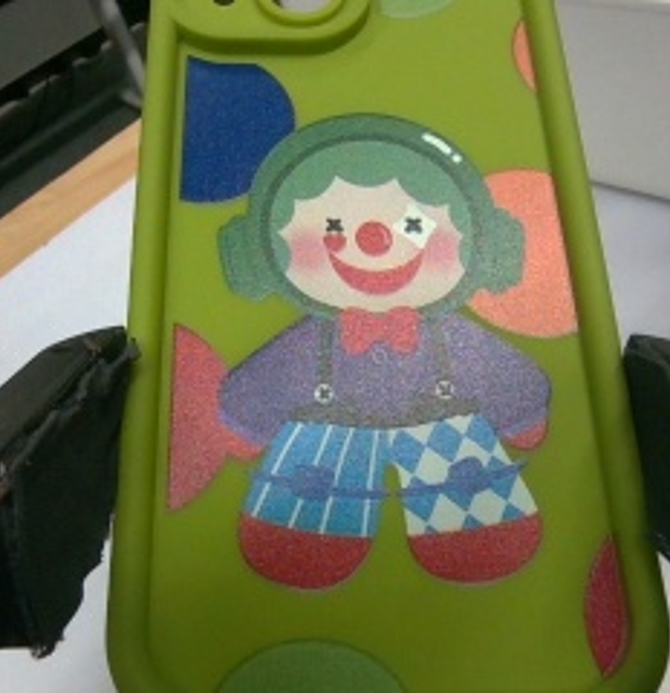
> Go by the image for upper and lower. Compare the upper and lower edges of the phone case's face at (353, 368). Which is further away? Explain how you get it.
Normal (right, down, forward): (0.05, -0.29, -0.96)
Result: upper
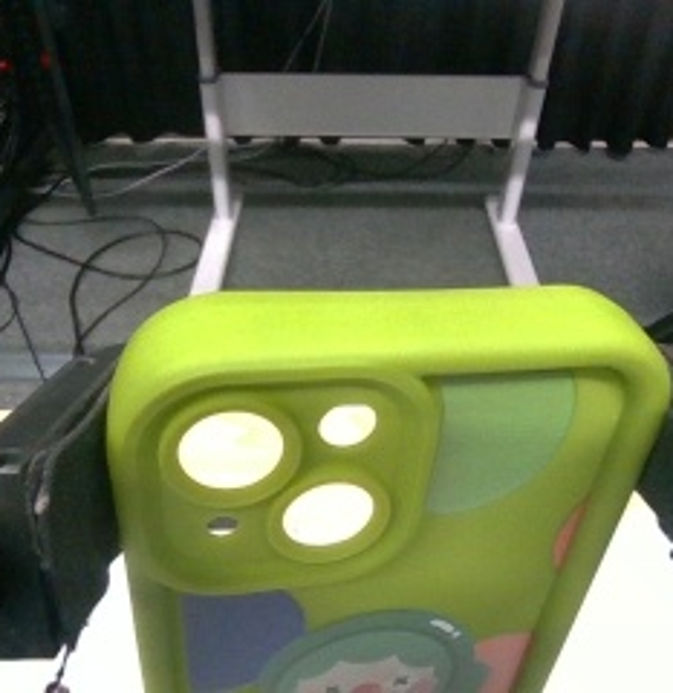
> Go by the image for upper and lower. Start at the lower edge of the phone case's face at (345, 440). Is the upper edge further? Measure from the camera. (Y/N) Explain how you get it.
Normal (right, down, forward): (0.17, 0.45, -0.88)
Result: N
